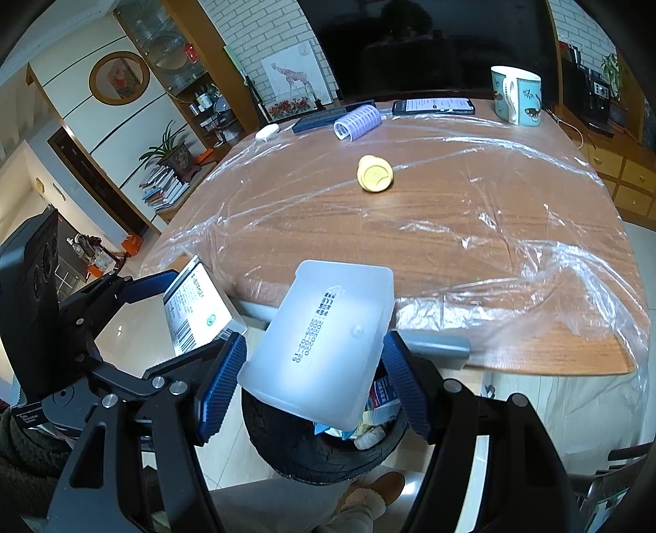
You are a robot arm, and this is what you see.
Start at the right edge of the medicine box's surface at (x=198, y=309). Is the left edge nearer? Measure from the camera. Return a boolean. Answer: False
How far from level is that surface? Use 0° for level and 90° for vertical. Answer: 3°
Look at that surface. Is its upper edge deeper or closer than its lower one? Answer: Deeper
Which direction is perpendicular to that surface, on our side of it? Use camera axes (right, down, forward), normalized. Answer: [-0.38, -0.57, -0.73]
